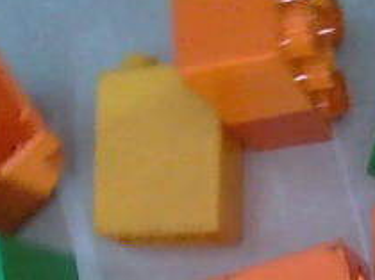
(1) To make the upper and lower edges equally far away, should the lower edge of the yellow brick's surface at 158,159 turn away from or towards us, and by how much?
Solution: Turn it away from us by 16 degrees
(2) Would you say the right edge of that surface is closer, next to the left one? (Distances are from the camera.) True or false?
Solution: True
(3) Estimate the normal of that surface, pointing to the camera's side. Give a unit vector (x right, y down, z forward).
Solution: [-0.38, -0.27, -0.89]
